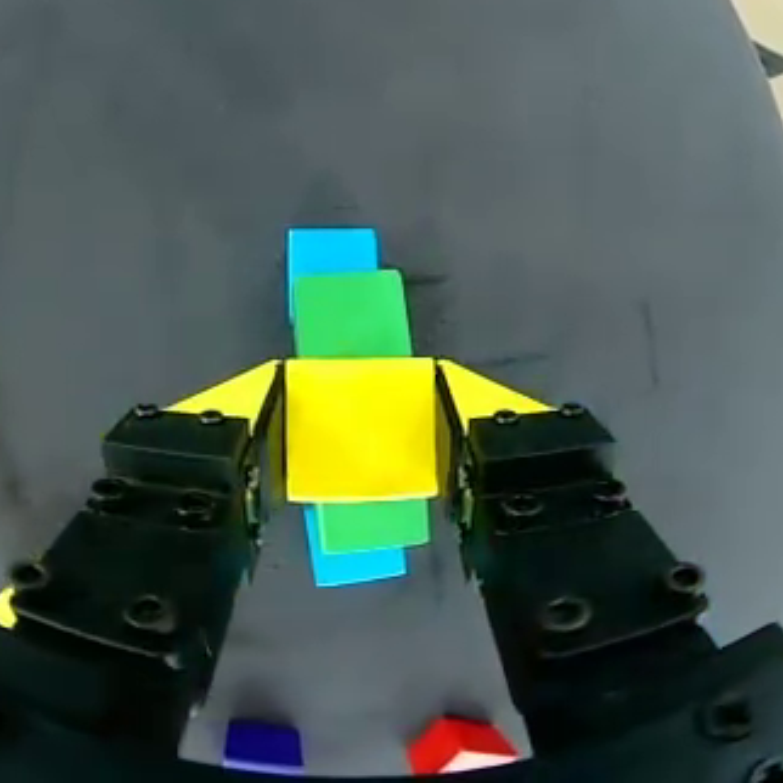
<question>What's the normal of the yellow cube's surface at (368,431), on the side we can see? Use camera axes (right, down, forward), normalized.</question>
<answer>(0.04, -0.15, -0.99)</answer>
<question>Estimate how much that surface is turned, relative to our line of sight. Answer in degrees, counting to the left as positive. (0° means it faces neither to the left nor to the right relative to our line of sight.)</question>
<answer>0</answer>
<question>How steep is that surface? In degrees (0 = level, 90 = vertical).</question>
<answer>12°</answer>
